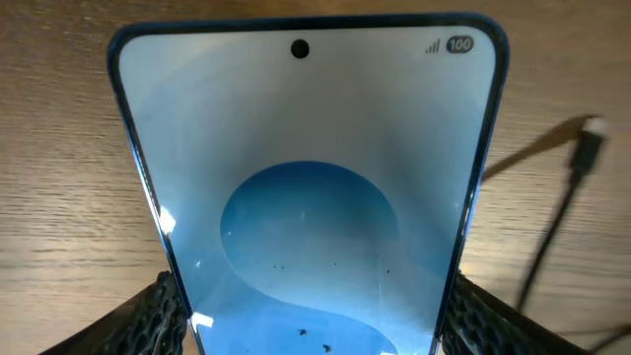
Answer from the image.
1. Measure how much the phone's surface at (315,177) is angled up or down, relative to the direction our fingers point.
down by 1 deg
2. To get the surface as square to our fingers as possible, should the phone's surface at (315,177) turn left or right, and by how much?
turn it right by 2 deg
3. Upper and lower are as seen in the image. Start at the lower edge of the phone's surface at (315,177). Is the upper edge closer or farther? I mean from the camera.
closer
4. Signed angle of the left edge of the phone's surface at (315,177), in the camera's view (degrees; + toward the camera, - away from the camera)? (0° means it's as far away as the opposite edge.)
-3
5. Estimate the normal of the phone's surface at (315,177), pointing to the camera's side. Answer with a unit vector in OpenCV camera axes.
[-0.05, 0.45, -0.89]
